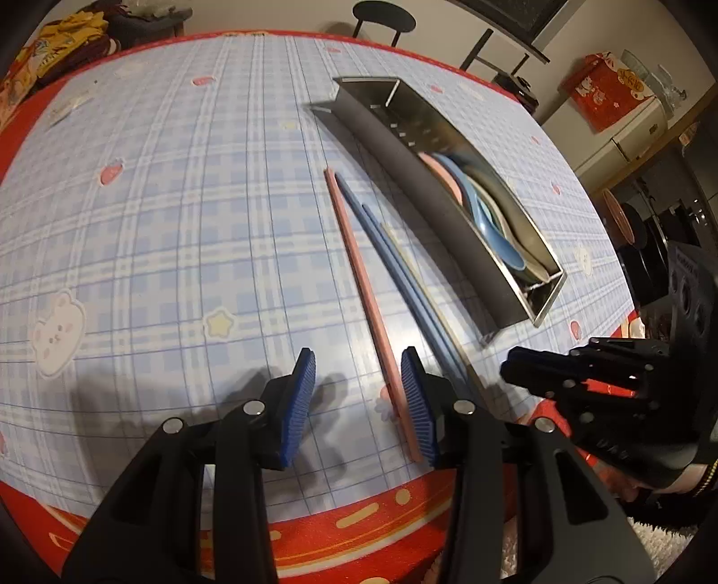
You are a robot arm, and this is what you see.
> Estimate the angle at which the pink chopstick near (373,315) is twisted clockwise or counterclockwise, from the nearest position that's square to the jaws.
Counterclockwise by 19°
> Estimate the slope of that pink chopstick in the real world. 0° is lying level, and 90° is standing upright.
1°
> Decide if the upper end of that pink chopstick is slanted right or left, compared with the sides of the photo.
Left
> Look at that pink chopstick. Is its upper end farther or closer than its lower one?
Farther
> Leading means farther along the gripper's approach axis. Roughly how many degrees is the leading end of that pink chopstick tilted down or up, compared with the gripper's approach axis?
Up by 59°
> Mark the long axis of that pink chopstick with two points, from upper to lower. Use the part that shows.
(326,168) and (418,461)
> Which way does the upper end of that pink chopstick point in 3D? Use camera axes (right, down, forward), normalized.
x=-0.28, y=-0.93, z=0.24
